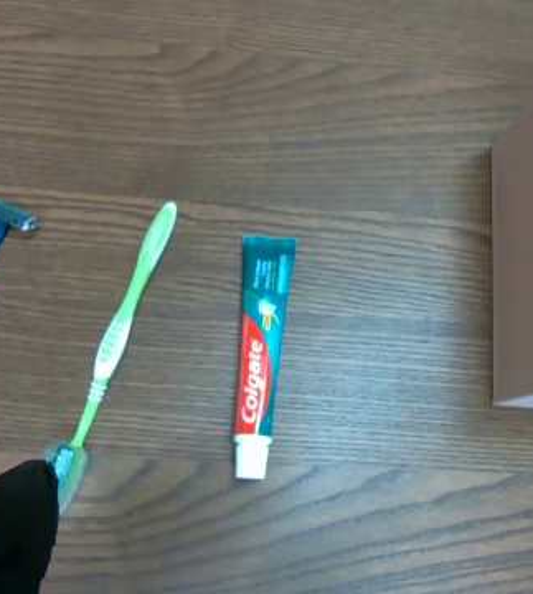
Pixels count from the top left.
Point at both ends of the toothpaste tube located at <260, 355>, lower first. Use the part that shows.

<247, 478> and <273, 237>

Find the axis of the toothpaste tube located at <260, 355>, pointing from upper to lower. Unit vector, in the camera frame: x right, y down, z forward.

x=-0.10, y=0.96, z=-0.28

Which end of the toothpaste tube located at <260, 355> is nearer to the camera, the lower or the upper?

lower

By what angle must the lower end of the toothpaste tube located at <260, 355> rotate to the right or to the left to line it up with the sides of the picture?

turn it right by 6°

